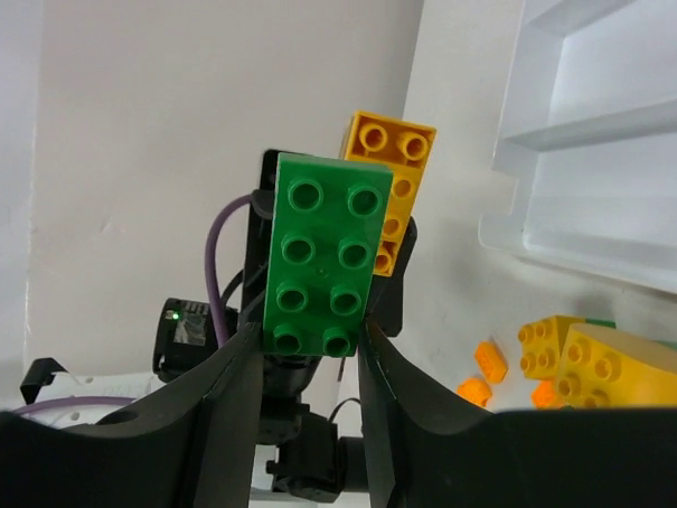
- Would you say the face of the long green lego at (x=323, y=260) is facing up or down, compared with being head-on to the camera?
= Down.
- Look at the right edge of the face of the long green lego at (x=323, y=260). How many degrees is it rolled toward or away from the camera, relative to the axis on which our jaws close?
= Toward by 1 deg.
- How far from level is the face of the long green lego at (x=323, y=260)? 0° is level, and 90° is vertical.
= 83 deg.
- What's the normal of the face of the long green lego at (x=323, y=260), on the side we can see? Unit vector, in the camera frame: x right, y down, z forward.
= (0.00, 0.38, -0.93)
